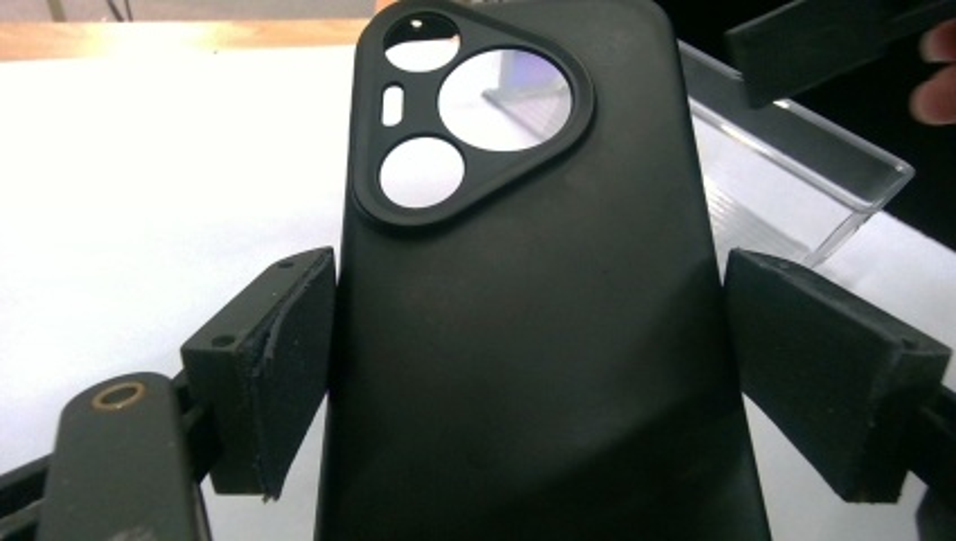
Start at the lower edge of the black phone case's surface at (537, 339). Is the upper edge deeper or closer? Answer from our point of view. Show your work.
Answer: Normal (right, down, forward): [-0.03, -0.35, -0.94]
Result: deeper
